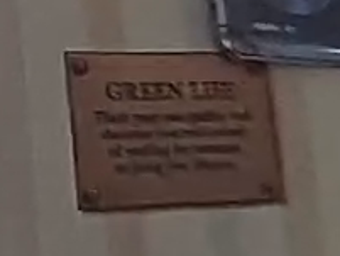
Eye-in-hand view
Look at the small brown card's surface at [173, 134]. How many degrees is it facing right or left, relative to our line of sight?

26° right

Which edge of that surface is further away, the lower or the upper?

upper

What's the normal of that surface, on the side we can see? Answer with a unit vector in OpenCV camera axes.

[0.42, -0.29, -0.86]

